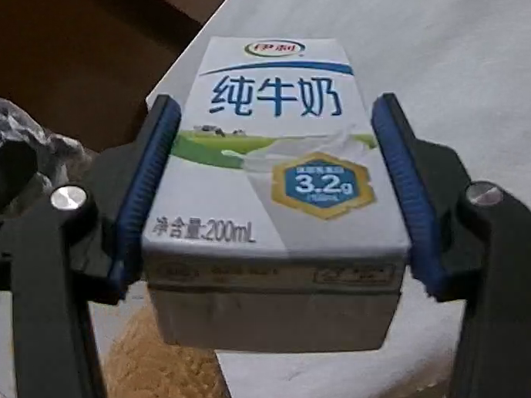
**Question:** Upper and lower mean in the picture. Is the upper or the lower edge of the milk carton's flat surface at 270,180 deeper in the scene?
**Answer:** Upper

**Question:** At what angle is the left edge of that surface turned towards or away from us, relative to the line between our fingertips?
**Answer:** 0 degrees

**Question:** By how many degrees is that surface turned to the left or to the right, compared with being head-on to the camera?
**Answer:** 0 degrees

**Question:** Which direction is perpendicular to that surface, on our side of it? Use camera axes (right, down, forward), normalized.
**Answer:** (-0.01, -0.75, -0.66)

